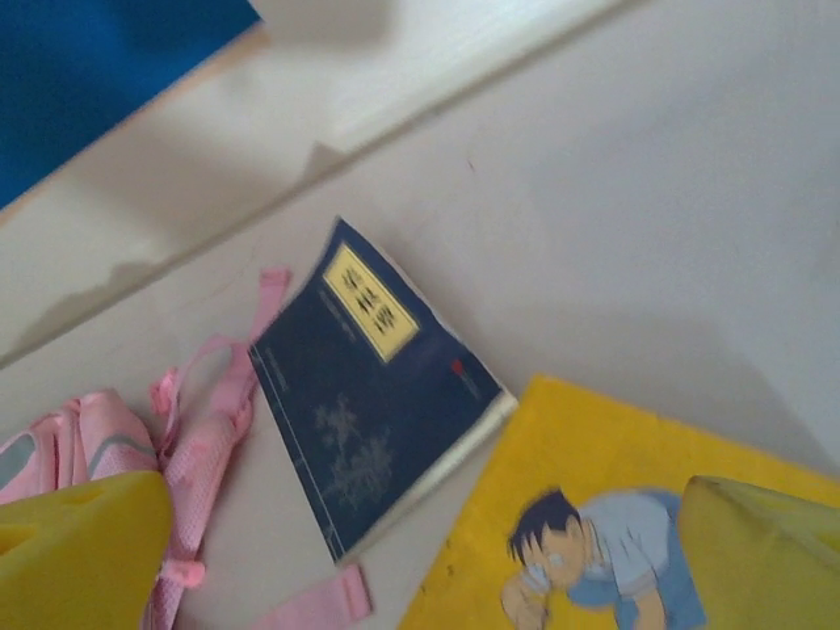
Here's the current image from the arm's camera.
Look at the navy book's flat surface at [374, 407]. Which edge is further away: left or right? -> left
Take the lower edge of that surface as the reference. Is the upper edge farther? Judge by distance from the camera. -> yes
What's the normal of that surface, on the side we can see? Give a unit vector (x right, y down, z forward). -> x=-0.55, y=-0.39, z=-0.74
